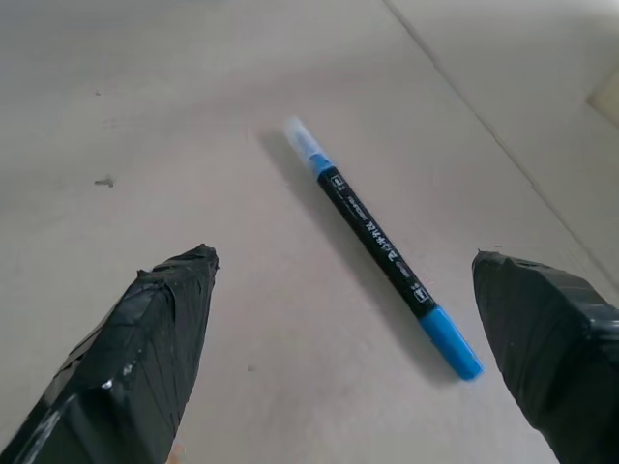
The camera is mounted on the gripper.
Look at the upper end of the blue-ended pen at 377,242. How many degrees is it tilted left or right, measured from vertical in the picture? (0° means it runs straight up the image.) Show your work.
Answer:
Ends: upper 288,120; lower 475,377
Result: Left by 36 deg
